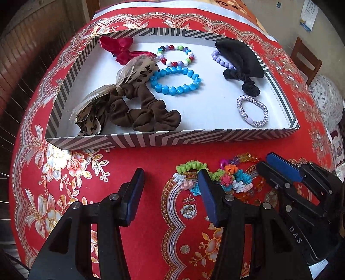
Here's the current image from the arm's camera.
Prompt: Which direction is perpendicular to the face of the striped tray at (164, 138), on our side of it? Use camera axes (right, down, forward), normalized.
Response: [0.09, 0.94, -0.33]

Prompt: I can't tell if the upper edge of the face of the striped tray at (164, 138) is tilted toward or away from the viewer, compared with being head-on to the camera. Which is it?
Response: toward the viewer

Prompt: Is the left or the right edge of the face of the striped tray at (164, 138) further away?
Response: the right edge

